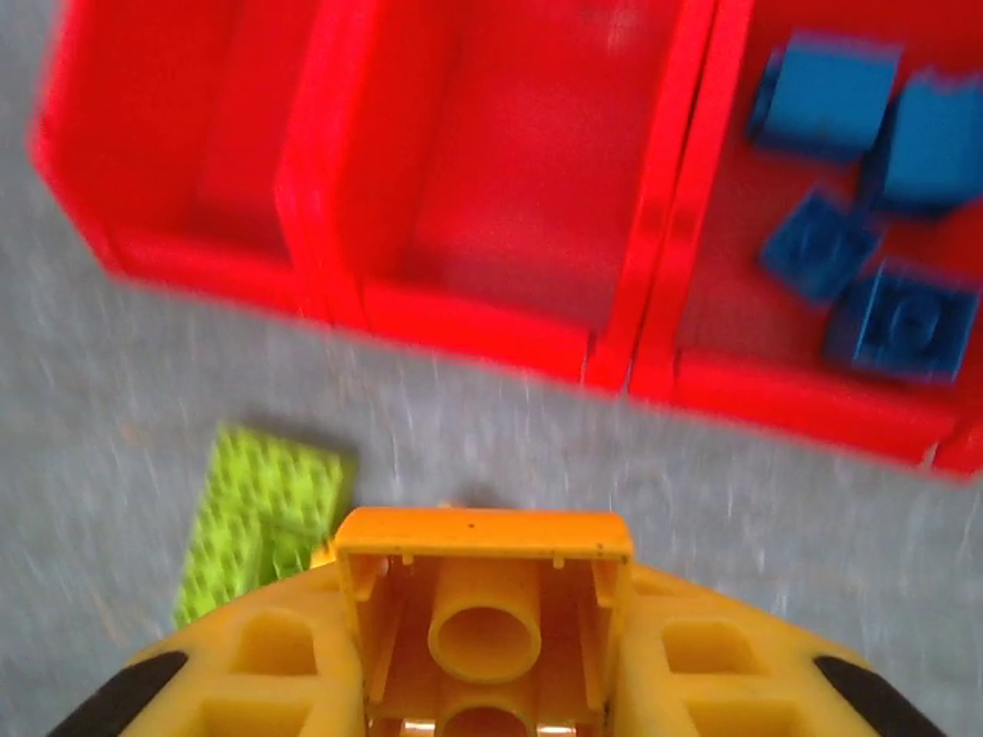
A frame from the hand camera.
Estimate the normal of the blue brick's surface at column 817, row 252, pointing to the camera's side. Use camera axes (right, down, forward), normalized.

[-0.26, 0.03, -0.97]

